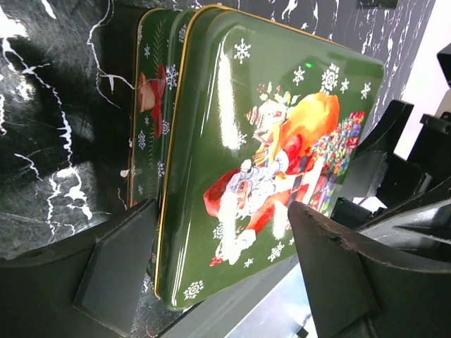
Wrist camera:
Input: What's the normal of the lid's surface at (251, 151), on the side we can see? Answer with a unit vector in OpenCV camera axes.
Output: [0.63, 0.41, -0.66]
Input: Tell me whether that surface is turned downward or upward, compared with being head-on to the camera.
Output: Down
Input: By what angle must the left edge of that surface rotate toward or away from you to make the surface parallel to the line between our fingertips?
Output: Turn it away from me by 40 degrees
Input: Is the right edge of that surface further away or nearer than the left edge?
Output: Further away
